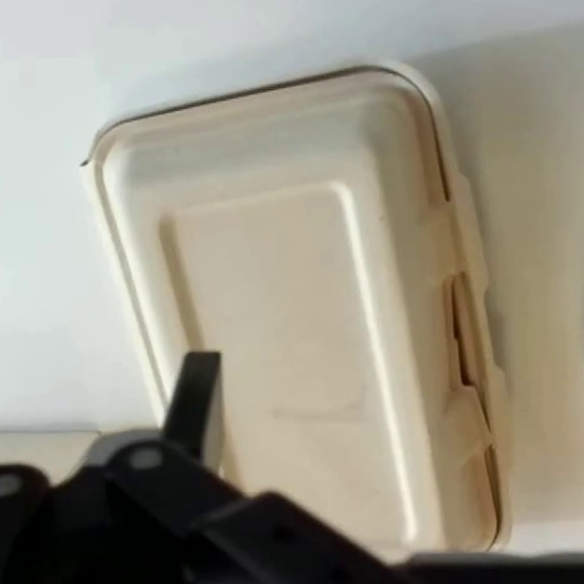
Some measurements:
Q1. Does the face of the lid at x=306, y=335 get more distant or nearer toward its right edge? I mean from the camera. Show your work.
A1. Normal (right, down, forward): x=-0.16, y=0.31, z=-0.94
Result: Nearer.

